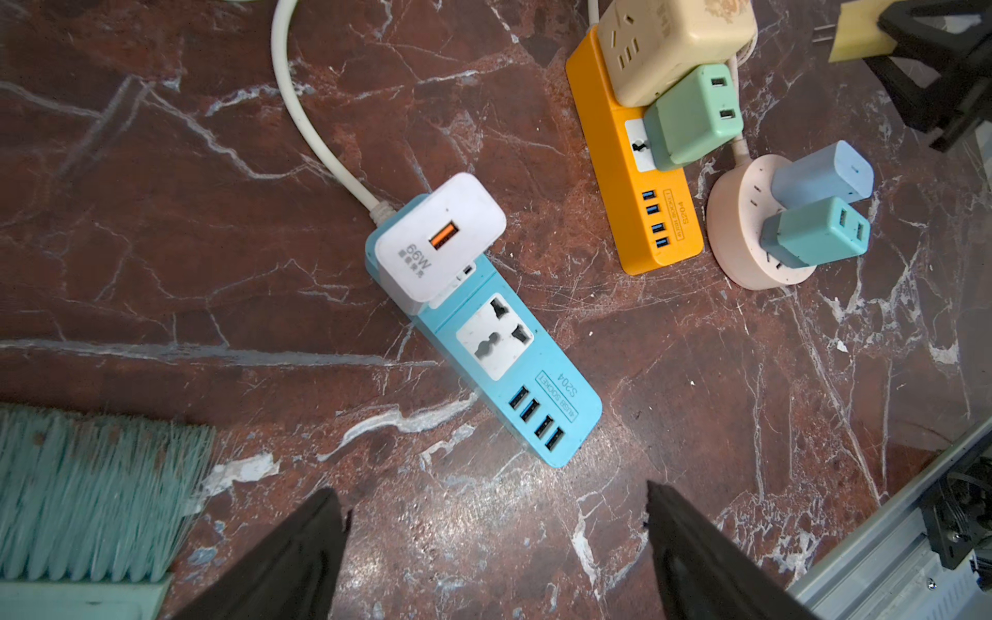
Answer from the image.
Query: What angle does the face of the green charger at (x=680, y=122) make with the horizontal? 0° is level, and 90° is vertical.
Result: 90°
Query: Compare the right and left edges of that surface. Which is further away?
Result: Left
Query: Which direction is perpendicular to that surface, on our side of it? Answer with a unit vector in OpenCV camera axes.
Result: [-0.90, 0.27, -0.34]
